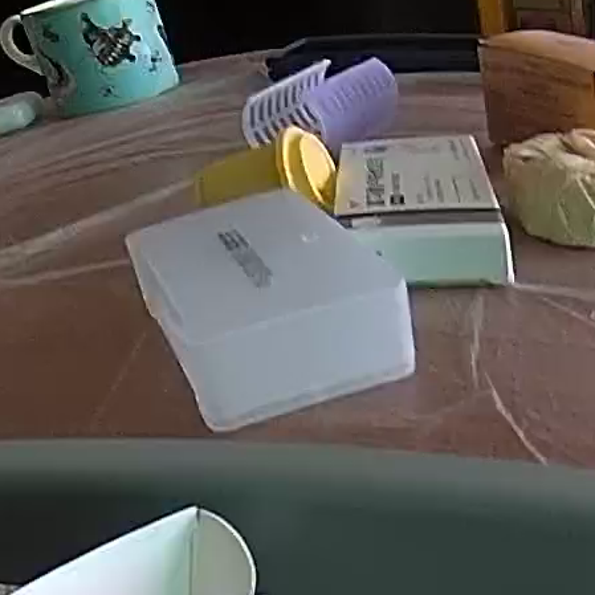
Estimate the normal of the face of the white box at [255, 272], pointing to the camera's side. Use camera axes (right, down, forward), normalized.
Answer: [-0.17, -0.87, -0.47]
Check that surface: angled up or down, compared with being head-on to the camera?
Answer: Up.
